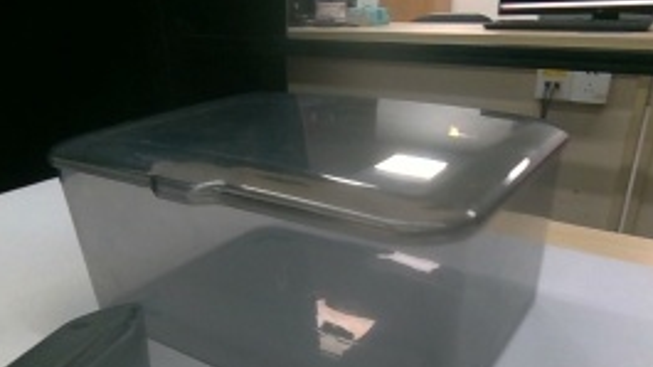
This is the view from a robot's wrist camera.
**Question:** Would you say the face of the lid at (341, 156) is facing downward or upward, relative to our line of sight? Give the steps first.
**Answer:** Normal (right, down, forward): [-0.05, -0.94, -0.32]
Result: up

